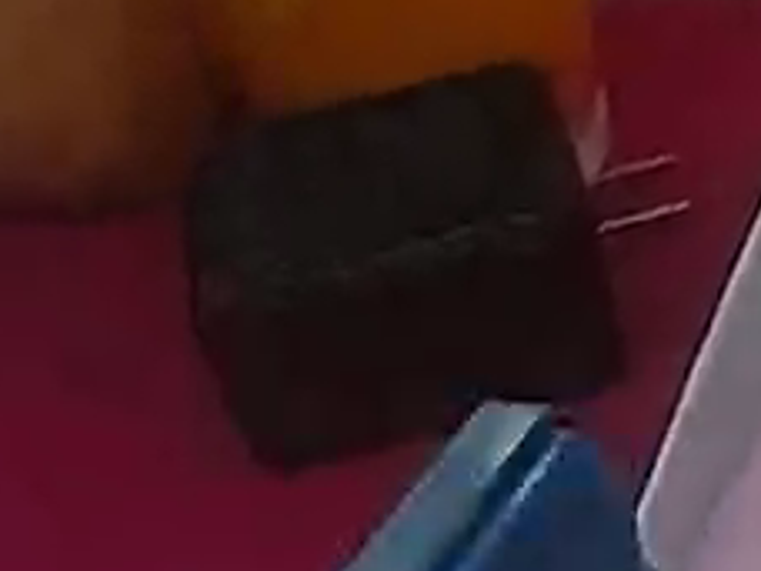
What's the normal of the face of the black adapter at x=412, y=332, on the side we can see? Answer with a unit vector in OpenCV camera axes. x=0.07, y=0.58, z=-0.81
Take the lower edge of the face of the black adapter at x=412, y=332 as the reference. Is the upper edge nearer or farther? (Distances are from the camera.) nearer
